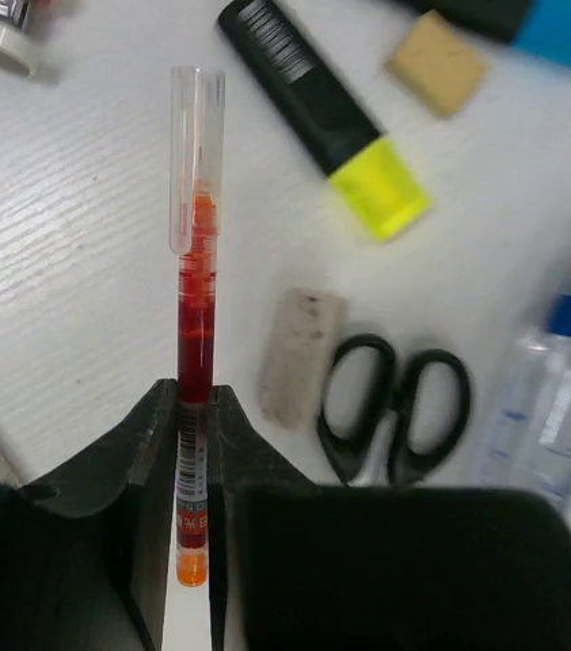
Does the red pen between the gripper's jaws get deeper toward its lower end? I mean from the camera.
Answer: yes
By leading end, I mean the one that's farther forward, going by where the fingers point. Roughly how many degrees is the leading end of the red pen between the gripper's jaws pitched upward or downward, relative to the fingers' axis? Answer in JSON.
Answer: {"direction": "up", "degrees": 51}
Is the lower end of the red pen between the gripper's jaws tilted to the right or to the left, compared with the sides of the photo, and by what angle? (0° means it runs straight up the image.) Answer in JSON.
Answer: {"direction": "left", "degrees": 1}
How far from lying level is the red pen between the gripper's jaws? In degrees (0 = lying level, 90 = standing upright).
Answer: 7°
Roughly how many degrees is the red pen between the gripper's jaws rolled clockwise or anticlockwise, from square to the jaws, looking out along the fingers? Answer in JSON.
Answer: {"direction": "clockwise", "degrees": 2}
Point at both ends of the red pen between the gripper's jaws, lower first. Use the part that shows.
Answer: (189, 585) and (200, 67)
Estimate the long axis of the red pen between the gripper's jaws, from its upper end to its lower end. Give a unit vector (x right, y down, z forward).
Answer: (-0.06, 0.98, 0.19)
